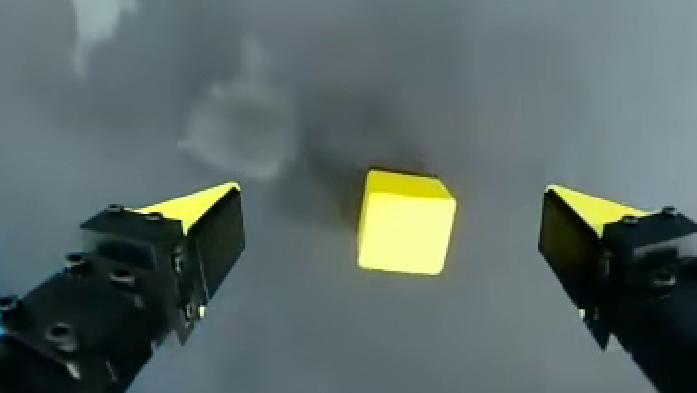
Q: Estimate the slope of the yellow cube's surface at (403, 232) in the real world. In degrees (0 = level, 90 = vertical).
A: 1°
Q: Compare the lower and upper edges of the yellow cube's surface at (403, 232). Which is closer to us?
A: the upper edge
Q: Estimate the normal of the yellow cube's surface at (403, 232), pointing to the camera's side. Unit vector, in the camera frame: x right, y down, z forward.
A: x=-0.02, y=0.30, z=-0.95
